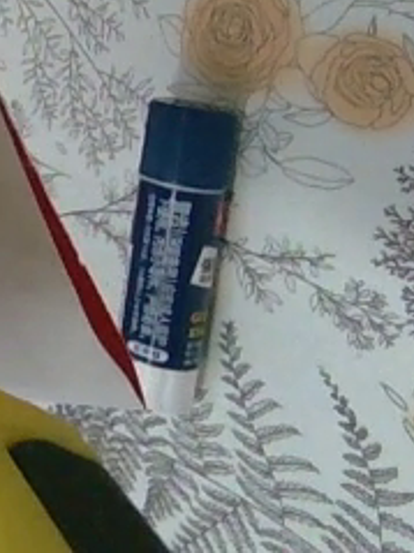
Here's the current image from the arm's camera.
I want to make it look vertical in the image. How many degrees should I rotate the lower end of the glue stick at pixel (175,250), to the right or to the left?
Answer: Turn it right by 7 degrees
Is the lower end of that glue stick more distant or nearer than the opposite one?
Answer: More distant
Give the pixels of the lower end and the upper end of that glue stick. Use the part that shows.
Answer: (155,411) and (193,99)
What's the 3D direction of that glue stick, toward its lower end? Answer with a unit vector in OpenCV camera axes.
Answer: [-0.17, 0.95, 0.25]
